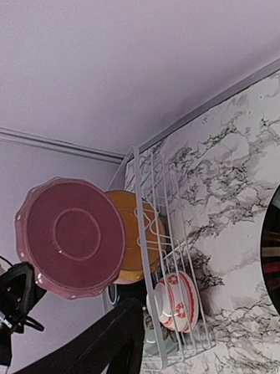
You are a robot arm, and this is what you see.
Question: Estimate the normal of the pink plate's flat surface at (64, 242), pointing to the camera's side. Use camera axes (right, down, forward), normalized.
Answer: [0.37, -0.21, -0.90]

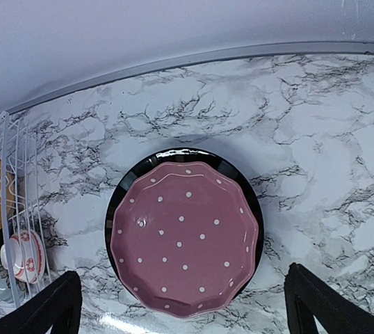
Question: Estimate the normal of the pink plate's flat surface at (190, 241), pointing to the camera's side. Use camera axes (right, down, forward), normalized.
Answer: [-0.38, -0.25, -0.89]

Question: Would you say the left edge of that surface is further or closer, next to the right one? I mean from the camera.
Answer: further

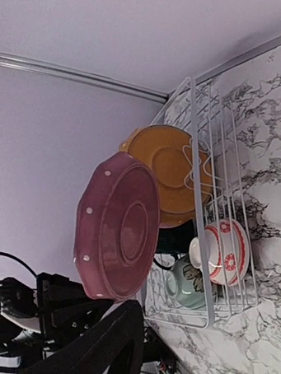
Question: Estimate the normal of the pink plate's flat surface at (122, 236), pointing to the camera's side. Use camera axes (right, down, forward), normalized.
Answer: [0.85, 0.10, -0.51]

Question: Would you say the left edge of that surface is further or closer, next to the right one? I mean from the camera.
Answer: closer

